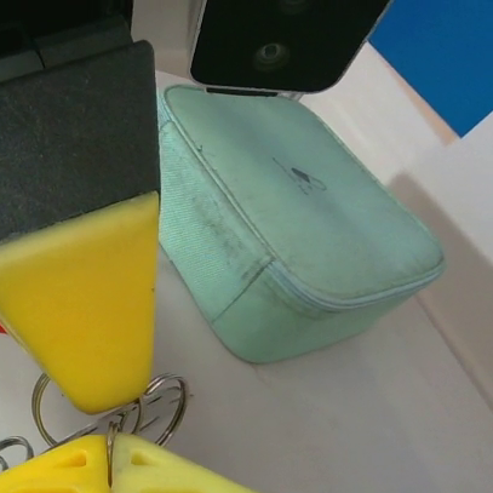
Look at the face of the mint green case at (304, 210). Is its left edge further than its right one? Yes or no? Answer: no
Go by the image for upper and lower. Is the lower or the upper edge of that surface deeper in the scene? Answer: the upper edge
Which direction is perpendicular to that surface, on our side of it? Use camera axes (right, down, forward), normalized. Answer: (0.54, -0.64, -0.55)
